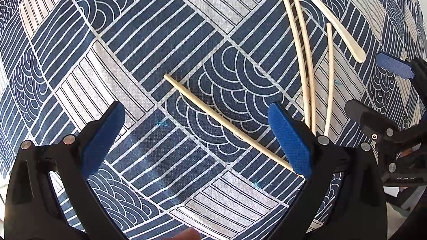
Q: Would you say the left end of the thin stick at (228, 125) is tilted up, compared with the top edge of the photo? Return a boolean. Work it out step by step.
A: Ends: left (164, 74); right (294, 170)
Result: True
